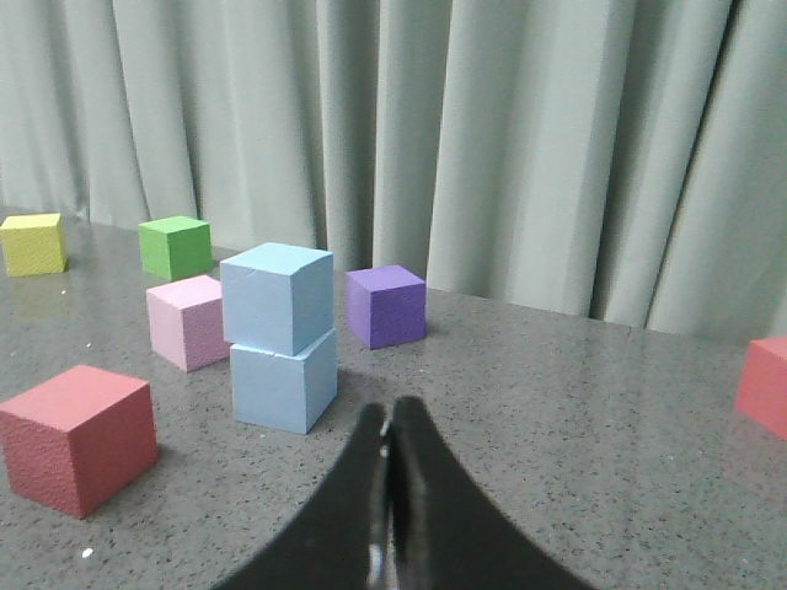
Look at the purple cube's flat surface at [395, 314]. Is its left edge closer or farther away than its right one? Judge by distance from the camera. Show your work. Normal (right, down, forward): [0.47, 0.32, -0.82]
Result: Closer
